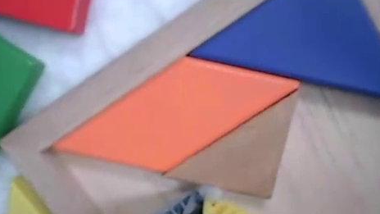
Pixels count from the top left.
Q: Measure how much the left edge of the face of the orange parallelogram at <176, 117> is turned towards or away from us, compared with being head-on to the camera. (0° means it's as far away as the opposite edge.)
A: away from us by 7°
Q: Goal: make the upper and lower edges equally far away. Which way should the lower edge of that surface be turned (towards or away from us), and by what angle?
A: turn it towards us by 7°
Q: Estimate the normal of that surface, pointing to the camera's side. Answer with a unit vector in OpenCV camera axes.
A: [-0.08, 0.10, -0.99]
